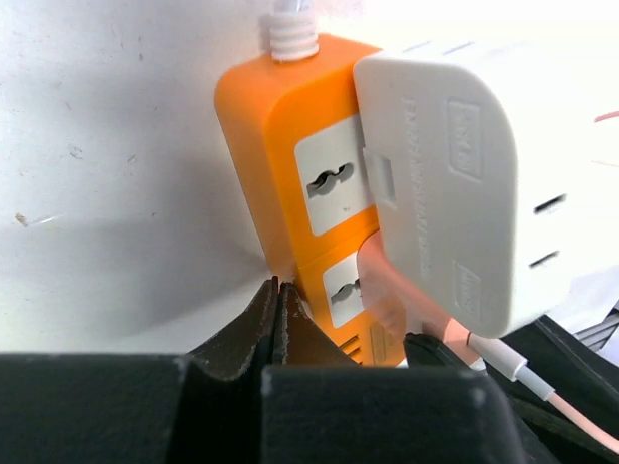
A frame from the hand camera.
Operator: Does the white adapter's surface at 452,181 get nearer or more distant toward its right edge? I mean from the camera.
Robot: nearer
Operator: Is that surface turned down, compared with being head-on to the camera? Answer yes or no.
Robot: yes
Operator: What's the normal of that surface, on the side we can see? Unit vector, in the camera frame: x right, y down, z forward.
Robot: x=-0.84, y=0.44, z=-0.31
